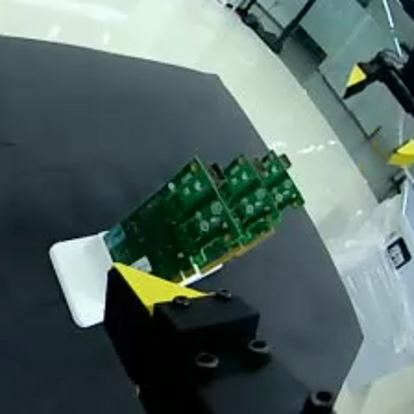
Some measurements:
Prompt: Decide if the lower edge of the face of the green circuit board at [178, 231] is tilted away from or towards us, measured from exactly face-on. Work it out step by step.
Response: Normal (right, down, forward): [-0.49, 0.13, -0.86]
Result: Away from us.

